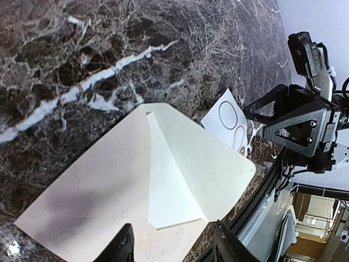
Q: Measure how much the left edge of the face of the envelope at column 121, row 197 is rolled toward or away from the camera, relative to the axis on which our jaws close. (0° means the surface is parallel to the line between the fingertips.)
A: Toward the camera by 43 degrees
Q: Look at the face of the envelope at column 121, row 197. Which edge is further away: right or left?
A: The right edge
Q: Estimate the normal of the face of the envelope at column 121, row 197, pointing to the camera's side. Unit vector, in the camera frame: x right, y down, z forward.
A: (0.69, 0.07, -0.72)
